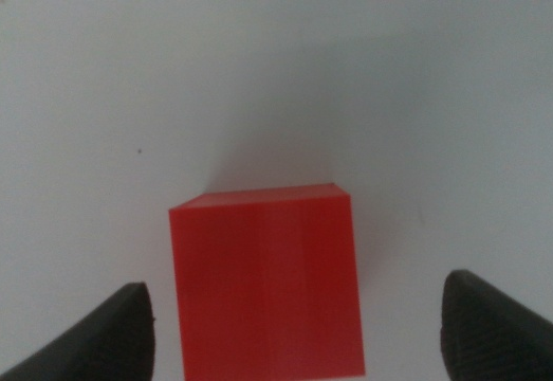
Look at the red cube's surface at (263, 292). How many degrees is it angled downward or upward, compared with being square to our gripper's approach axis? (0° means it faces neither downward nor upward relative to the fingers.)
Up by 21°
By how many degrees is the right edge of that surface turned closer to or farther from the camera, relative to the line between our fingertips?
Farther by 2°
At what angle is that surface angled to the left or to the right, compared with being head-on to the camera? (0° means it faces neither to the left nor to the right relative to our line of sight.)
Left by 2°
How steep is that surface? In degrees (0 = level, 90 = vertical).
3°
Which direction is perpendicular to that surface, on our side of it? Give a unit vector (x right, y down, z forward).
(0.00, 0.00, -1.00)
